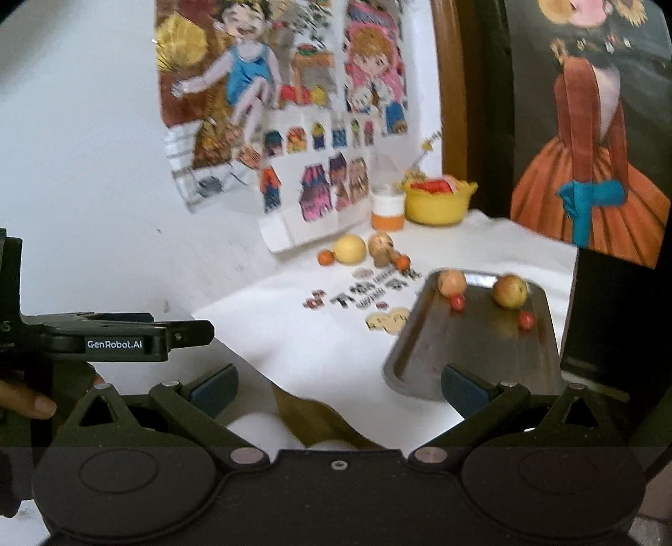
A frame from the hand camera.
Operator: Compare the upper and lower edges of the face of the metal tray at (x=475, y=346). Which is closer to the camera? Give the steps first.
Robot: Normal (right, down, forward): (-0.10, -0.90, -0.43)
Result: Lower
